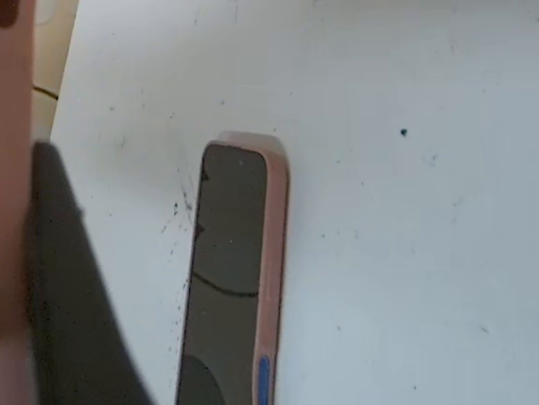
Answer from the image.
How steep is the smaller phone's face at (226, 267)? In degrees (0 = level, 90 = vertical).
1 degree
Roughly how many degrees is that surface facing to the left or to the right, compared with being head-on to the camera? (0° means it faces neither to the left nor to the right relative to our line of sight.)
57 degrees to the left
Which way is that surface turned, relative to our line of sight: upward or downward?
Upward
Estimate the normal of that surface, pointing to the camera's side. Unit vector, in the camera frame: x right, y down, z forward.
(-0.81, -0.16, -0.57)
